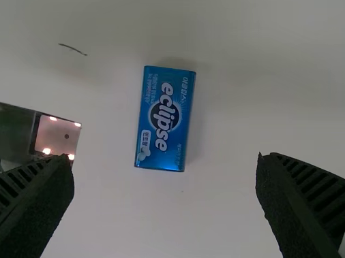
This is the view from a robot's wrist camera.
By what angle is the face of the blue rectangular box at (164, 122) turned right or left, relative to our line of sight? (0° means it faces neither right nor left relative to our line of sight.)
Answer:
Left by 2 deg
